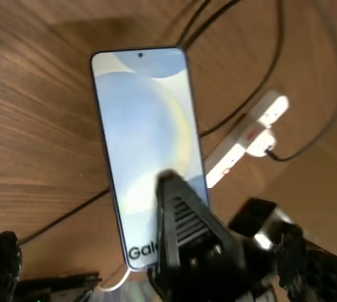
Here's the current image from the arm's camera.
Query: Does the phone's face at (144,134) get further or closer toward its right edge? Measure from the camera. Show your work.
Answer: Normal (right, down, forward): [0.39, 0.03, -0.92]
Result: Further.
